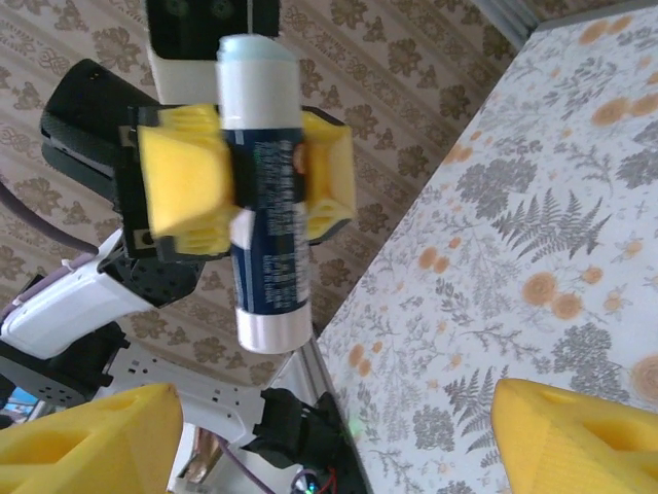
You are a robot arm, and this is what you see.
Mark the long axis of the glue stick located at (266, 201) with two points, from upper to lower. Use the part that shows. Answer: (259, 35) and (273, 353)
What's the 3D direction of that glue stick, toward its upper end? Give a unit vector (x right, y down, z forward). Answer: x=-0.01, y=-0.98, z=-0.22
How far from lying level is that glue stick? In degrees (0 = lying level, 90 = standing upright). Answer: 33 degrees.
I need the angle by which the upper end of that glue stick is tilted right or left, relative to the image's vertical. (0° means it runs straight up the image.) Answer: Left by 2 degrees.
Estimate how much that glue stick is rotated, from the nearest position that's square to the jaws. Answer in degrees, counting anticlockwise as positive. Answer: 0
